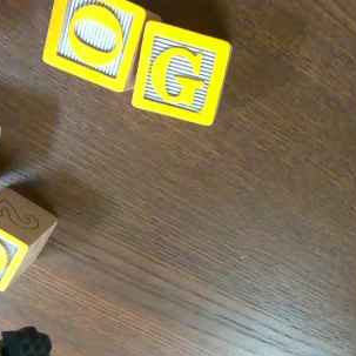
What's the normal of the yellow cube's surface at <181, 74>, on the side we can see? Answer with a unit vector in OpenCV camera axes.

(-0.16, 0.30, -0.94)

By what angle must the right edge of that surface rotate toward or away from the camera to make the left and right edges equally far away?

Turn it 9° away from the camera.

